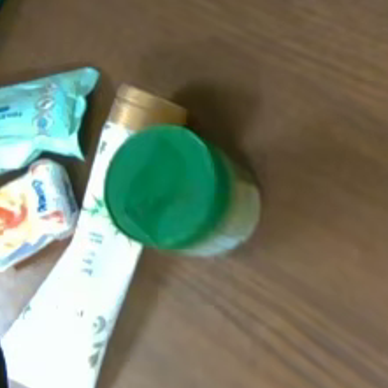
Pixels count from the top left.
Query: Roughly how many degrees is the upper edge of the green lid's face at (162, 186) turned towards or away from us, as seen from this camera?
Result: 10 deg away
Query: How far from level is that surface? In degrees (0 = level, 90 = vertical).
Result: 1 deg
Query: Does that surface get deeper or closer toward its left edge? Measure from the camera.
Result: Deeper
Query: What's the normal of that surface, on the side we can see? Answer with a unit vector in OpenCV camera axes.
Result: (-0.39, -0.15, -0.91)
